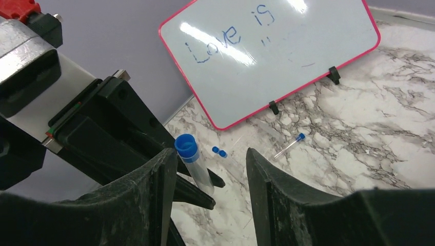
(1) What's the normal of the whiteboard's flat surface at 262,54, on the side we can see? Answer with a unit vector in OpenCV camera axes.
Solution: x=-0.14, y=0.23, z=-0.96
